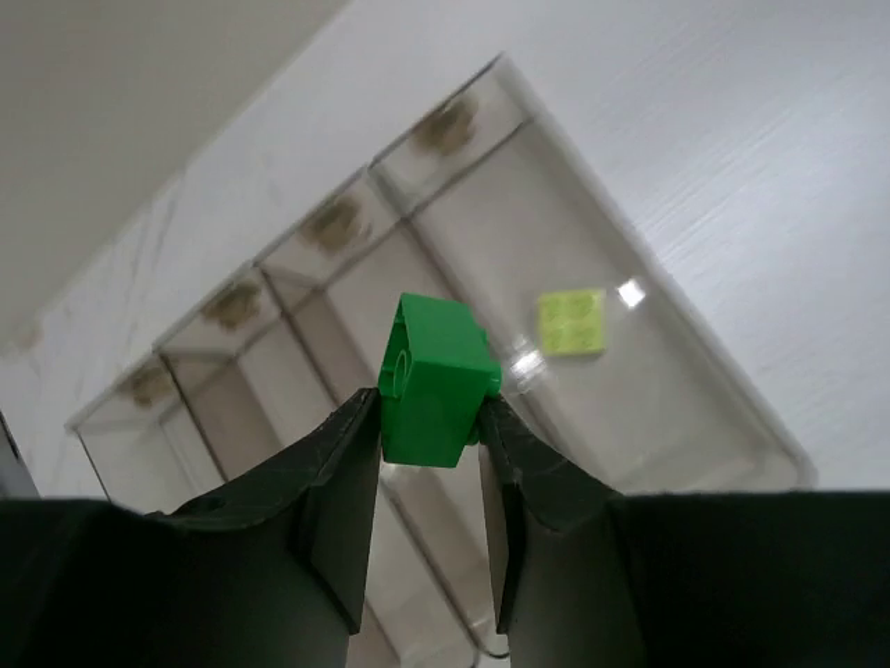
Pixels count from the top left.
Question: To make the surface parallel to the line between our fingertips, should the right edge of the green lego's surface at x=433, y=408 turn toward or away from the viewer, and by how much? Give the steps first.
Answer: Normal (right, down, forward): [0.10, 0.54, -0.83]
Line between the fingertips: [1.00, -0.01, -0.01]
Result: turn it 6° toward the viewer

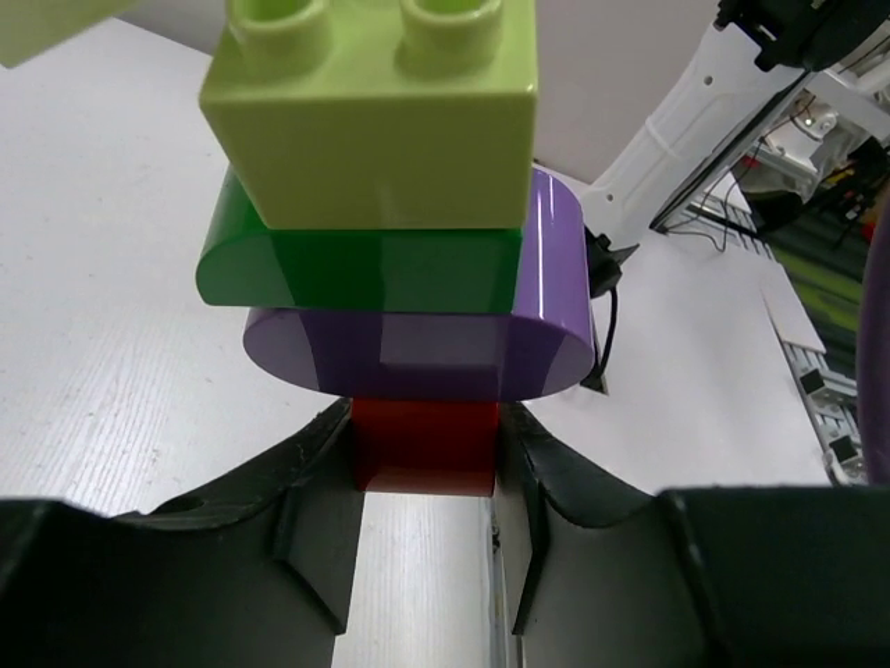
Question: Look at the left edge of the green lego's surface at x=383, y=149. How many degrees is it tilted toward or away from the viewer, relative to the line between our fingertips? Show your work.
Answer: Normal (right, down, forward): [-0.01, 0.87, -0.49]
Line between the fingertips: [1.00, -0.01, -0.01]
Result: 0°

